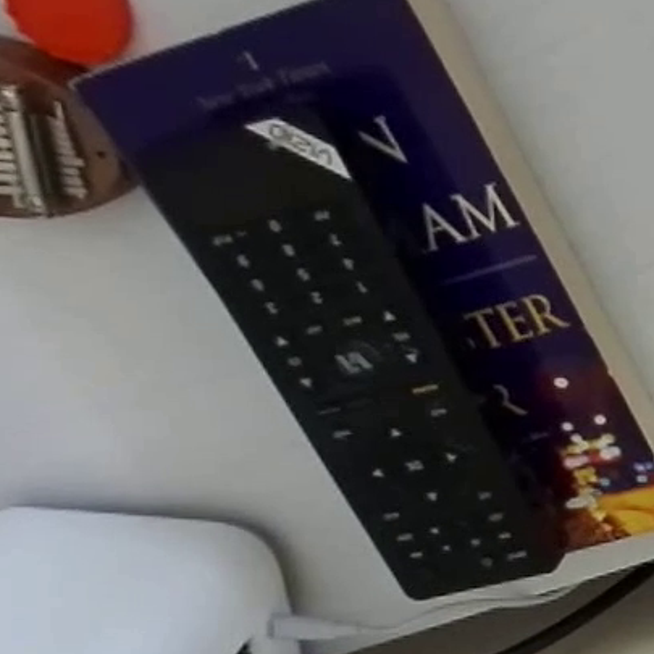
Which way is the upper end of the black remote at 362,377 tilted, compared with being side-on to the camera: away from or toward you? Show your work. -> Ends: upper 223,127; lower 487,601
Axis, lower to upper (right, down, forward): [-0.41, -0.87, -0.27]
Result: Toward me
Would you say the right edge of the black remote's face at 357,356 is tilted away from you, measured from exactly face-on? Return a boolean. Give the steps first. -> Normal (right, down, forward): [-0.41, 0.44, -0.80]
Result: False
